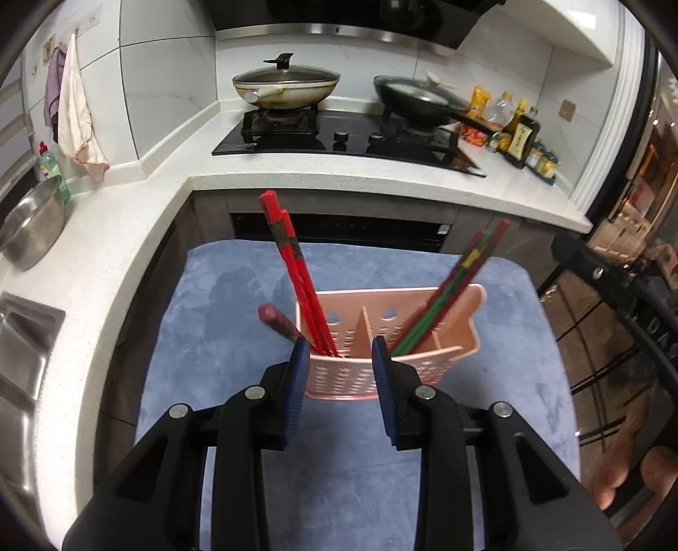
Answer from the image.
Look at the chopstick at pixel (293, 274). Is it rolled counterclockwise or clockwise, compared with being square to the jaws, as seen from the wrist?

CCW

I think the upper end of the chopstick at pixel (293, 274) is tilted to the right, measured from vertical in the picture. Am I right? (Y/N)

N

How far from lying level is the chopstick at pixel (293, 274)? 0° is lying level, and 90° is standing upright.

64 degrees

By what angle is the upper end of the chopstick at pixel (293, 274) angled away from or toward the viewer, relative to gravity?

21 degrees away

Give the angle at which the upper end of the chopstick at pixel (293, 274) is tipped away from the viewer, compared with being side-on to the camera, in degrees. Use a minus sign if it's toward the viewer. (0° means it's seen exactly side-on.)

-33

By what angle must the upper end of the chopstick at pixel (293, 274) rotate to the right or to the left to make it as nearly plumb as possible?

turn it 16 degrees right

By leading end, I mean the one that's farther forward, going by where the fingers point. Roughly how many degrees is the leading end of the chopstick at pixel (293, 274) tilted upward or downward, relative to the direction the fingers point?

73 degrees down

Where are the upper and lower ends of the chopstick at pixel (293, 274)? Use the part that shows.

(266, 191) and (324, 356)

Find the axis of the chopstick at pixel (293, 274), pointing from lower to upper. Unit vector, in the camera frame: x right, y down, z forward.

[-0.20, -0.82, -0.53]

